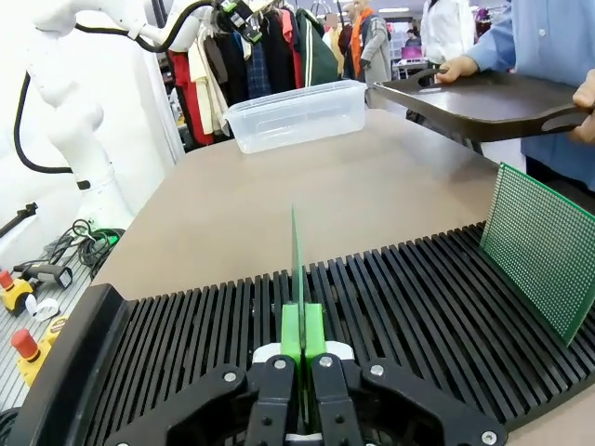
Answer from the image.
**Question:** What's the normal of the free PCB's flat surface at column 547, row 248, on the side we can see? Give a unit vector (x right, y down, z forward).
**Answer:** [-0.99, 0.03, -0.10]

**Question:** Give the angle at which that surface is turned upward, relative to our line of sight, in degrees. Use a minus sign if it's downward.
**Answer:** -4

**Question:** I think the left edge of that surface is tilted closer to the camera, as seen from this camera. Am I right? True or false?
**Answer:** False

